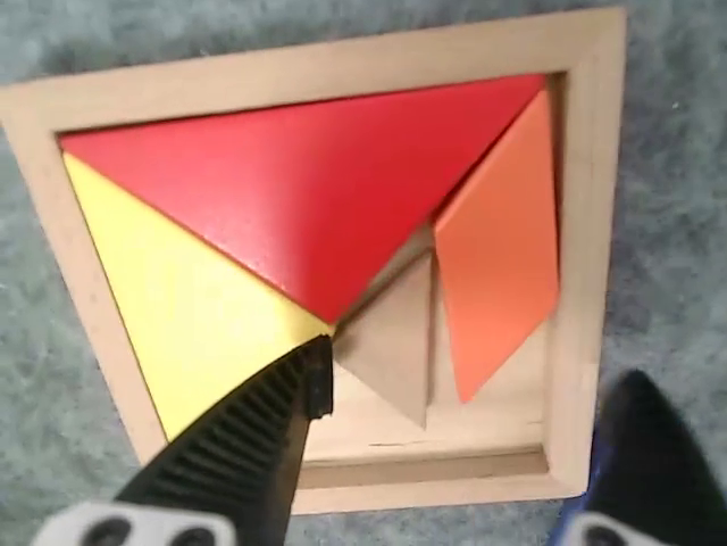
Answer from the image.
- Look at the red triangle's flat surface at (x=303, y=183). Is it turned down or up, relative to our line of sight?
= down
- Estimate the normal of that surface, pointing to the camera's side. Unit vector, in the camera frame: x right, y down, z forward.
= (-0.06, 0.40, -0.91)
